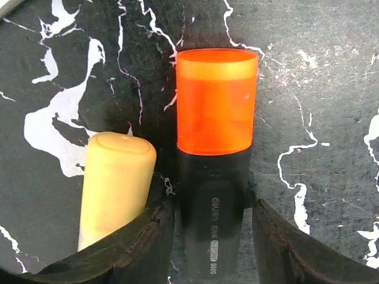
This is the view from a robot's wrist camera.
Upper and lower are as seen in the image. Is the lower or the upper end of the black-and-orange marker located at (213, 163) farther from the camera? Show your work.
Ends: upper (215, 48); lower (210, 278)
Axis, lower to upper (right, down, forward): x=-0.02, y=-0.88, z=-0.47
Result: lower

